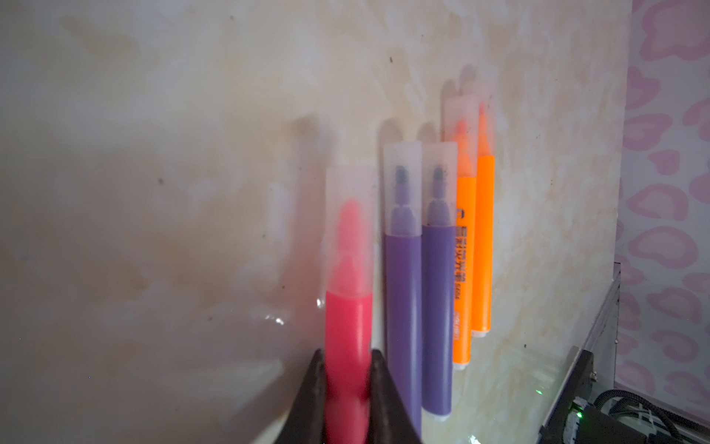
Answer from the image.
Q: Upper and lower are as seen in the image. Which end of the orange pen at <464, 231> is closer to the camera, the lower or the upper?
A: the upper end
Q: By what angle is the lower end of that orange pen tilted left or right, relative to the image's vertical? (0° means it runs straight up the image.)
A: left by 1°
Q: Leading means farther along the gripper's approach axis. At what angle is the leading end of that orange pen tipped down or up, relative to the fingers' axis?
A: up by 69°
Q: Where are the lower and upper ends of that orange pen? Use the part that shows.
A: <461, 370> and <466, 95>
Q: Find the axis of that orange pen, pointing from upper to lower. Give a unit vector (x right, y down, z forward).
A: [0.02, 1.00, 0.10]
